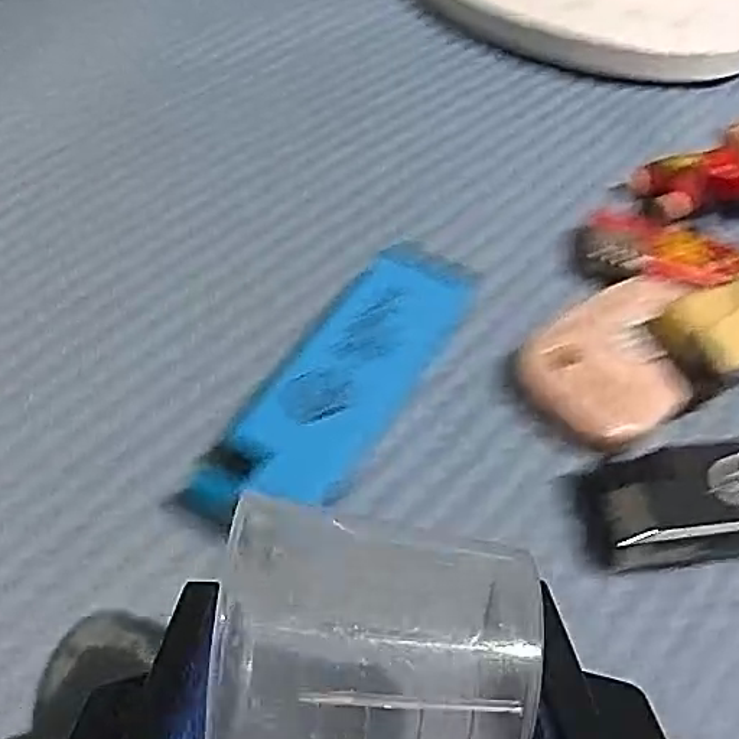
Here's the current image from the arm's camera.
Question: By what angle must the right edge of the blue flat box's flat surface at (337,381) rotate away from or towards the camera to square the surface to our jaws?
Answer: Turn it towards the camera by 7°

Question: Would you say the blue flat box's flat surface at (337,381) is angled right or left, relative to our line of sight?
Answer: Right

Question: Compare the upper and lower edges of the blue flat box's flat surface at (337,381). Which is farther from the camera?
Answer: The upper edge

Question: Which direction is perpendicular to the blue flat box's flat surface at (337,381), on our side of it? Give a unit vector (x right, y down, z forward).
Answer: [0.15, -0.63, -0.77]

